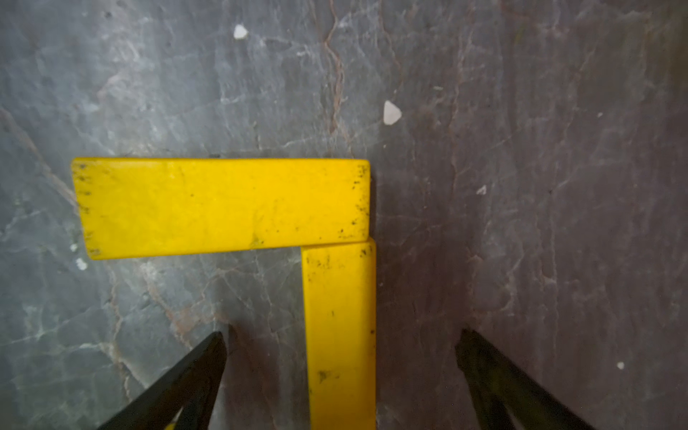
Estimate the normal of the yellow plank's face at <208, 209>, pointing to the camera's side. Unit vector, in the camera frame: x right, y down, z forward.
x=0.27, y=0.21, z=-0.94
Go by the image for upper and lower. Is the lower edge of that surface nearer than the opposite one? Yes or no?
no
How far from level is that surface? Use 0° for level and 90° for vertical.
2°
